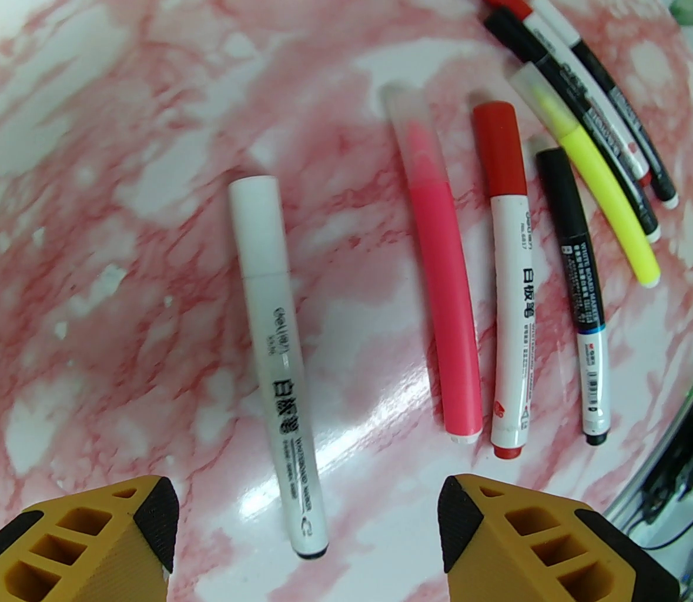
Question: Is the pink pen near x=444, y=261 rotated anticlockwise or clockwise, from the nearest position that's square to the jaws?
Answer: anticlockwise

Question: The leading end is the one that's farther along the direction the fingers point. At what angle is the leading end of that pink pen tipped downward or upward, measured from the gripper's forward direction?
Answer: up by 68°

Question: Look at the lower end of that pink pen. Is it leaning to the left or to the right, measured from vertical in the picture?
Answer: right

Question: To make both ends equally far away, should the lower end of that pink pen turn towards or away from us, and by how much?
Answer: turn it towards us by 5°

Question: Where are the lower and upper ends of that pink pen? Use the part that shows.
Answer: x=466, y=443 and x=399, y=83

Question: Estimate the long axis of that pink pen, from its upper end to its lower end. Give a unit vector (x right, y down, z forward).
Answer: x=0.20, y=0.97, z=0.12

